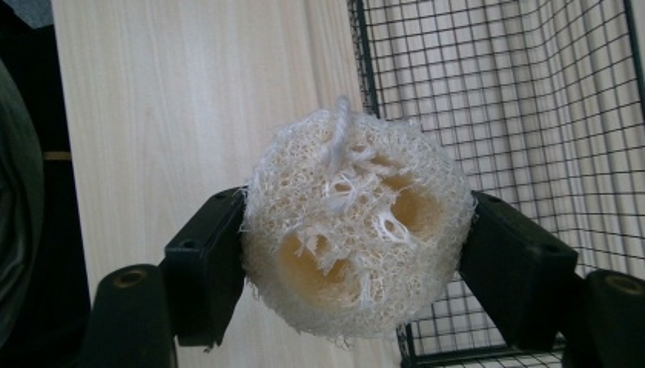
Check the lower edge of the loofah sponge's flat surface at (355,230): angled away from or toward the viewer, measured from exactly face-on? Away
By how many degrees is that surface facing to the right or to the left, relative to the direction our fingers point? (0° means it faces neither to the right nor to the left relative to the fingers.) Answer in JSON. {"direction": "left", "degrees": 3}
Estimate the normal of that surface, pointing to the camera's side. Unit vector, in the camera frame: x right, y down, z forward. x=-0.03, y=0.15, z=-0.99
